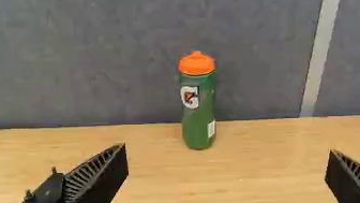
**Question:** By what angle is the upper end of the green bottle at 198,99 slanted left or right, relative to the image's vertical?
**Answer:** left by 2°

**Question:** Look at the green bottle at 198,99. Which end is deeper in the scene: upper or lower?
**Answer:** lower

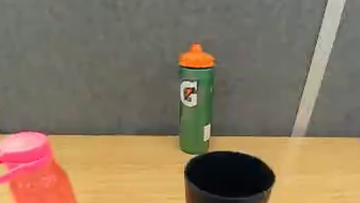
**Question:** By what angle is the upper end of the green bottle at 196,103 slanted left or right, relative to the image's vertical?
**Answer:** right by 2°

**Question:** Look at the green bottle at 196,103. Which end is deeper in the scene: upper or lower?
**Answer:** lower

